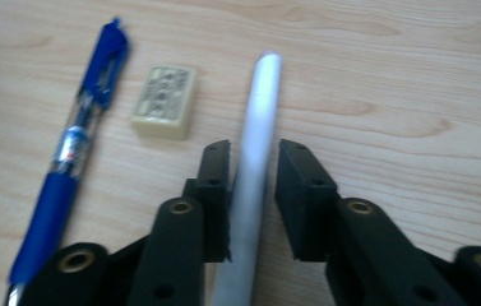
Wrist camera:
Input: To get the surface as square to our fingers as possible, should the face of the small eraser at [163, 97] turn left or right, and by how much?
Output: turn it 1° right
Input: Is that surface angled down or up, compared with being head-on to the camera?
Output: up
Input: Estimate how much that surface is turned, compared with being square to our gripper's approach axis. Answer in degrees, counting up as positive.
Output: 45
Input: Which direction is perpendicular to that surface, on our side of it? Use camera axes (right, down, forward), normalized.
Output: x=0.04, y=-0.45, z=-0.89
